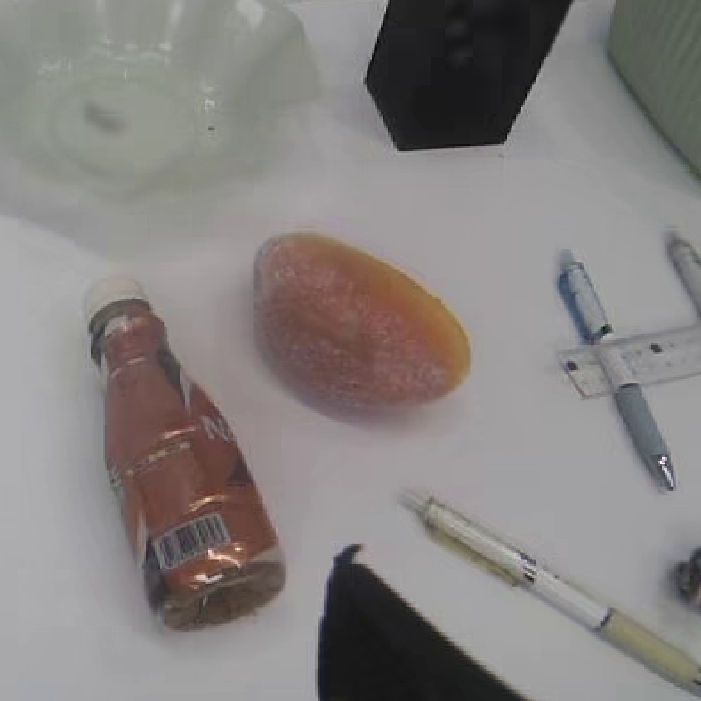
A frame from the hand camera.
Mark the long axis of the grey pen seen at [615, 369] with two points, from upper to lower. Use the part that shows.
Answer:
[561, 254] and [671, 490]
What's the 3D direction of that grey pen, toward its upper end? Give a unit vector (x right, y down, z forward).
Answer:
x=-0.21, y=-0.80, z=0.57
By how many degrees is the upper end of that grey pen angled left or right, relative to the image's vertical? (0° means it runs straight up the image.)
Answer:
left by 25°
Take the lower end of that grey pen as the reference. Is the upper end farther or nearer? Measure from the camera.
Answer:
farther
